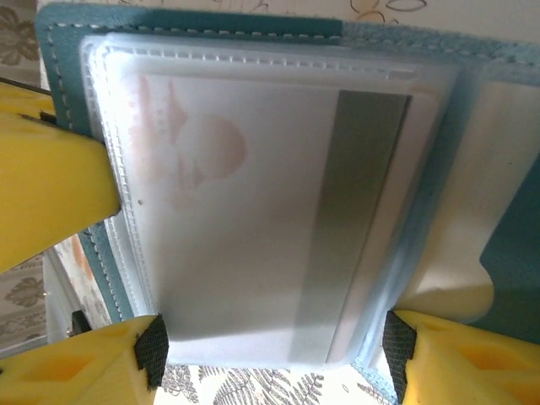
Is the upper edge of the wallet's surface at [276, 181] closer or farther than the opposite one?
Closer
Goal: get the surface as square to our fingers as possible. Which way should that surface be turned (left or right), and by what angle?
Turn it 1° right
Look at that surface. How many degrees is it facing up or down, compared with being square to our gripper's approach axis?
6° down
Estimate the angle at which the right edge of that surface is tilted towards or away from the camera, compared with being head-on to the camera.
0°
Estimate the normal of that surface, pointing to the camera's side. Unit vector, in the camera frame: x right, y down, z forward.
x=-0.02, y=0.52, z=-0.85
